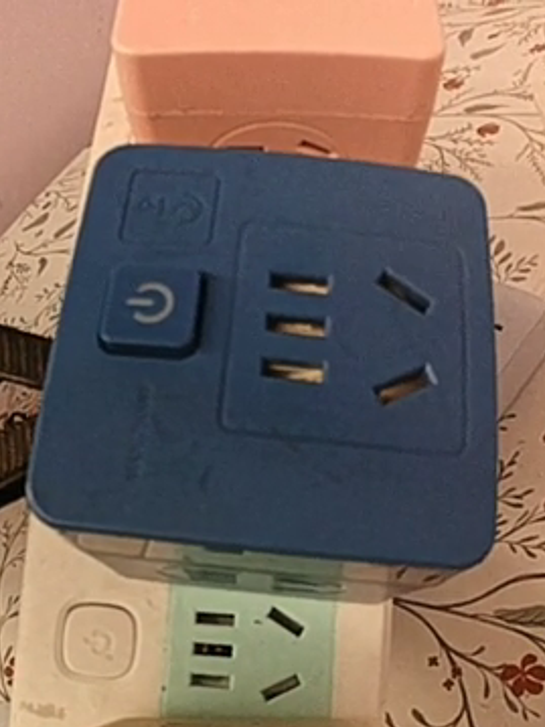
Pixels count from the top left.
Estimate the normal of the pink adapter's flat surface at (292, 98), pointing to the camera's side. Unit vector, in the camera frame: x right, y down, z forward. x=-0.03, y=0.90, z=-0.45
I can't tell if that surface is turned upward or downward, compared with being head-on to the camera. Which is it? Down
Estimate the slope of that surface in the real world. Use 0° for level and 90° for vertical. 76 degrees
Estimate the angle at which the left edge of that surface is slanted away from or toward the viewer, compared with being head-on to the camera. 0 degrees
